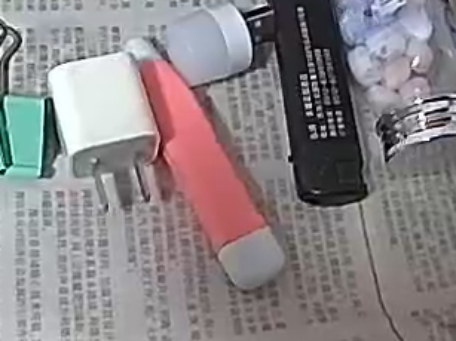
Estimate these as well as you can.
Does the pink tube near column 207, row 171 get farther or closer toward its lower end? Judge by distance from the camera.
Closer
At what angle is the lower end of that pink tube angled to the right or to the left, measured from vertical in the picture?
25 degrees right
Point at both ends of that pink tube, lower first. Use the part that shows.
column 261, row 286 and column 153, row 56
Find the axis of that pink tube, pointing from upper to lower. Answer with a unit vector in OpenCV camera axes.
(0.42, 0.87, -0.27)
